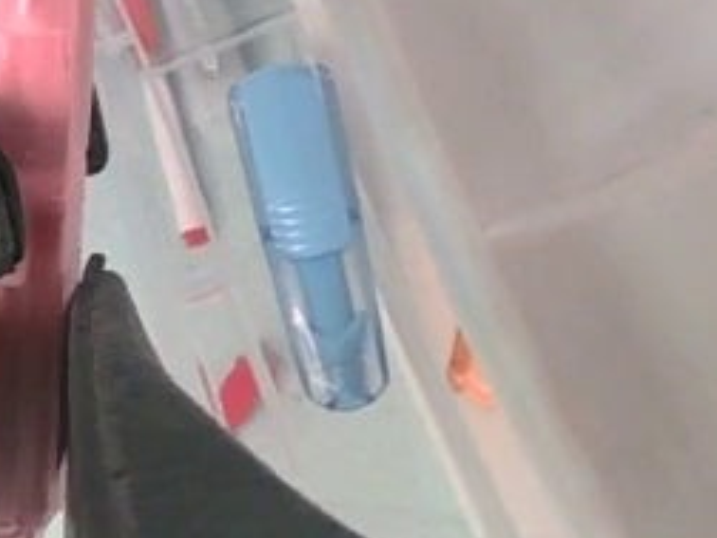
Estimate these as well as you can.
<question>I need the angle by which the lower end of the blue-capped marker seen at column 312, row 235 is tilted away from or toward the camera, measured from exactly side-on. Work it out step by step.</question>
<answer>Ends: lower column 349, row 409; upper column 276, row 65
Axis, upper to lower (right, down, forward): x=0.20, y=0.98, z=-0.06
Result: toward by 5 deg</answer>
